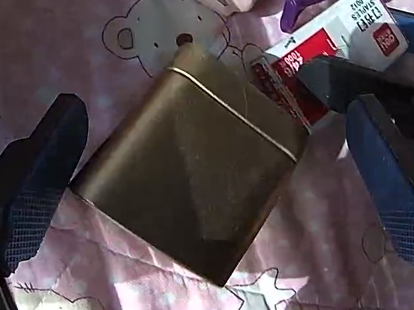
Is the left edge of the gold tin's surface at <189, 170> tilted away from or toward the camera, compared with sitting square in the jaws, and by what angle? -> Toward by 17 degrees
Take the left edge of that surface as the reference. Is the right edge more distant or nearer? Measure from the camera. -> More distant
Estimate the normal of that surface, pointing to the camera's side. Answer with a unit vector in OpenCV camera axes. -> (0.28, 0.07, -0.96)
